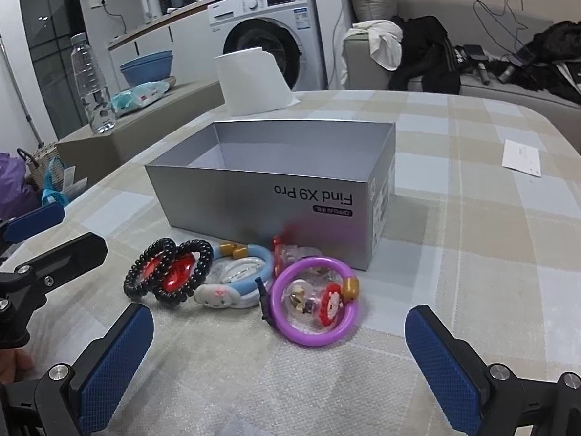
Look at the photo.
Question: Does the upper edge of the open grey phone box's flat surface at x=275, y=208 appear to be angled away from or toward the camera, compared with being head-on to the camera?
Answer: toward the camera

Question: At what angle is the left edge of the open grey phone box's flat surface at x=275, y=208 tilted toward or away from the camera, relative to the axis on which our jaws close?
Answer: away from the camera by 27 degrees

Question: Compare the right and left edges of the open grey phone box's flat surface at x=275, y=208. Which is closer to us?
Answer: the right edge

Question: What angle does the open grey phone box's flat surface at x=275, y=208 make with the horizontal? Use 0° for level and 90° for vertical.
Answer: 89 degrees

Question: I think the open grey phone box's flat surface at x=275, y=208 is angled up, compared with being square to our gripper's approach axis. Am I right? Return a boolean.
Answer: false

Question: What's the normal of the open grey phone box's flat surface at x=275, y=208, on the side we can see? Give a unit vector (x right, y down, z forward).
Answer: (-0.42, 0.57, -0.70)

